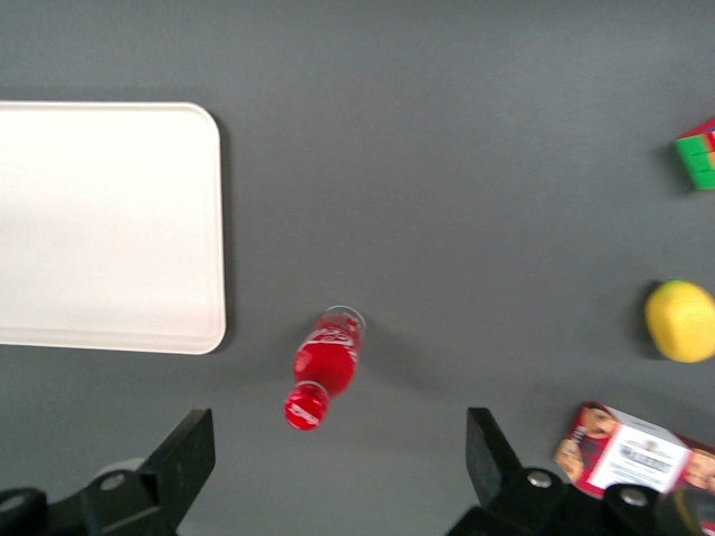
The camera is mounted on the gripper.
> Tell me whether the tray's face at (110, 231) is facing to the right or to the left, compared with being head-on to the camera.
To the left
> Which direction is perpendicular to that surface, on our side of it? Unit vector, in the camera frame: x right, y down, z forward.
(-0.08, 0.16, -0.98)
